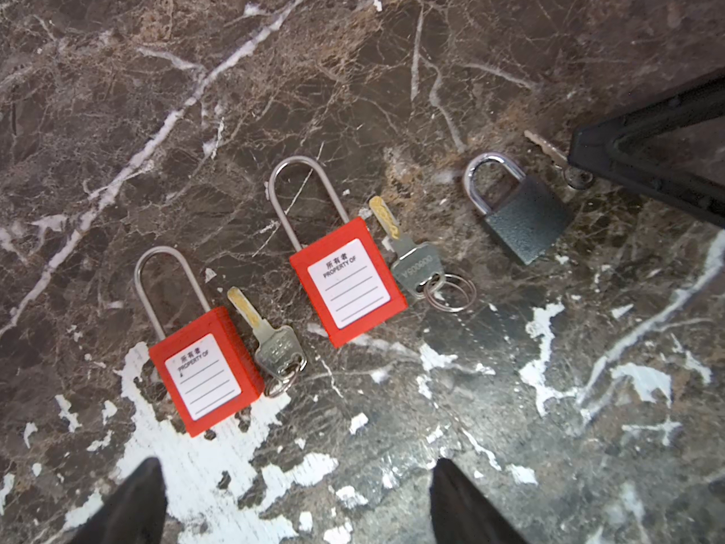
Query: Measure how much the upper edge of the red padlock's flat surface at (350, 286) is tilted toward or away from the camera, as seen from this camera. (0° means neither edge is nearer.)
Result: 2° toward
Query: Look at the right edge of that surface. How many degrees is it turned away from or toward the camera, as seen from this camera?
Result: 3° away
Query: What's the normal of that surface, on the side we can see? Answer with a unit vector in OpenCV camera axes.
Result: [0.09, 0.00, -1.00]
